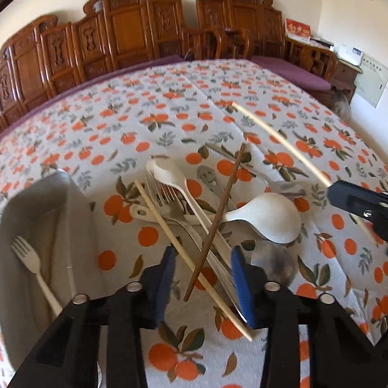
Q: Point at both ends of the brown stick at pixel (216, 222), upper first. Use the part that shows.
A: (244, 143) and (184, 301)
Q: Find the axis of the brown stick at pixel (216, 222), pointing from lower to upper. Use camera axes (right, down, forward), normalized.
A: x=0.37, y=-0.76, z=0.54
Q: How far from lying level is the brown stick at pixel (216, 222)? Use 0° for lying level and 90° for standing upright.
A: 0 deg
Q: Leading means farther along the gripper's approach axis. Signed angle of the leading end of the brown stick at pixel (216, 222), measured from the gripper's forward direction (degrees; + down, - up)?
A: -42
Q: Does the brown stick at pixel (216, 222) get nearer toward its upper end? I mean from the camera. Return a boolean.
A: False
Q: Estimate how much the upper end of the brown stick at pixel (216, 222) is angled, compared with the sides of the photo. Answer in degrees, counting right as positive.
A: 21
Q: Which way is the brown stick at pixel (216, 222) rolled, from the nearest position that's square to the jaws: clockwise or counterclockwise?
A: Clockwise
